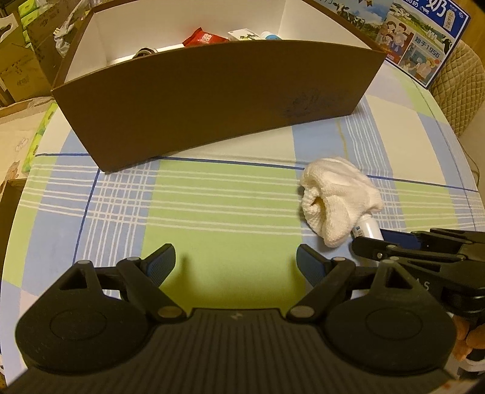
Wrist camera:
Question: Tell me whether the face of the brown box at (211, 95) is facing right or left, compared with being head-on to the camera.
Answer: Right

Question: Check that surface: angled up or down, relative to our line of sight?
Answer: Down

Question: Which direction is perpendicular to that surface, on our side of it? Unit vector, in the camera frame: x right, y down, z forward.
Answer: x=0.36, y=0.87, z=-0.34

